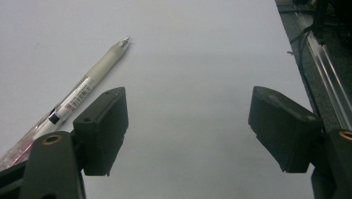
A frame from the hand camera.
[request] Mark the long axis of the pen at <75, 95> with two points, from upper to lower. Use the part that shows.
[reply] <130, 39> and <1, 170>
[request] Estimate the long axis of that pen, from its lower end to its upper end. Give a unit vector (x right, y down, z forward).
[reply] (0.54, -0.76, 0.36)
